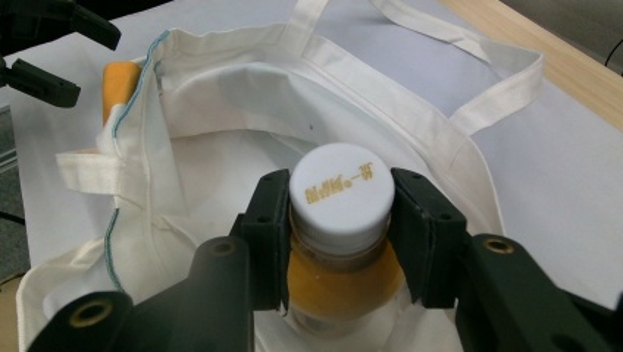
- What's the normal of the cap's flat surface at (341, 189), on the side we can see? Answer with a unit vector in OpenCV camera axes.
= x=-0.03, y=-0.61, z=-0.79
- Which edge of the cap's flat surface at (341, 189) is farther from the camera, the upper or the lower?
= upper
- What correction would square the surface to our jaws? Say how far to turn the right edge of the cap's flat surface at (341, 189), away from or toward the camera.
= turn it 2° away from the camera
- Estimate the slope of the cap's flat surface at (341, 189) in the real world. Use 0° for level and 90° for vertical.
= 8°
